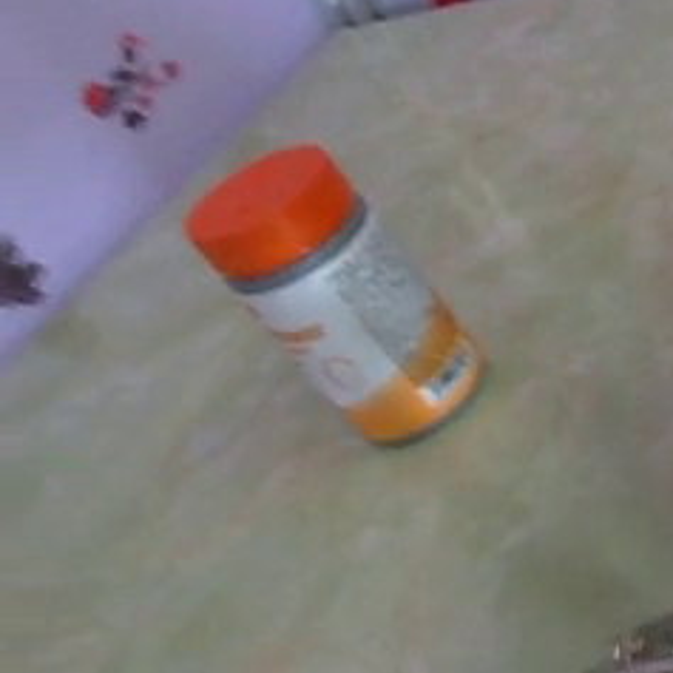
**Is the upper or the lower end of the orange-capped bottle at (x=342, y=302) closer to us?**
upper

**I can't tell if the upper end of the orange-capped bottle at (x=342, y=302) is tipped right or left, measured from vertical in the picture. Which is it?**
left

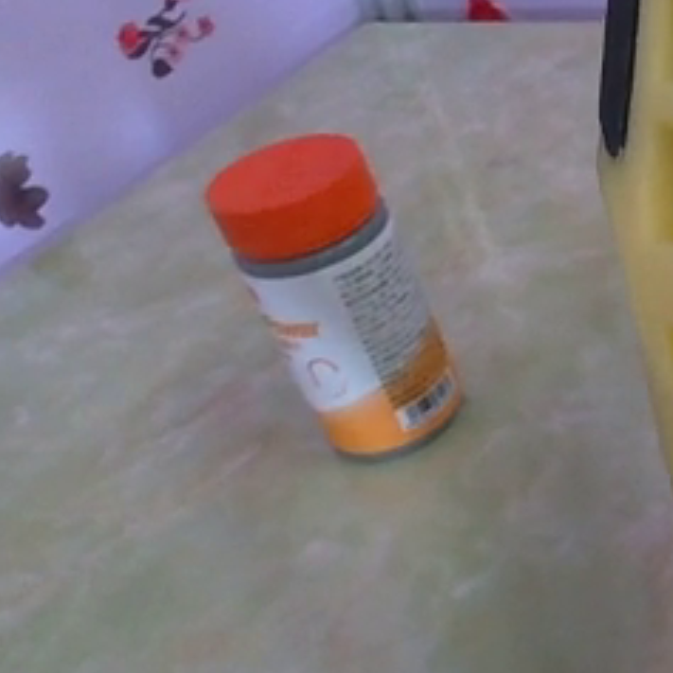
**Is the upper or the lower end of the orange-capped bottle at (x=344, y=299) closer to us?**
upper

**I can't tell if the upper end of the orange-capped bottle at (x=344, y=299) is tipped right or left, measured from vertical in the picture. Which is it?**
left

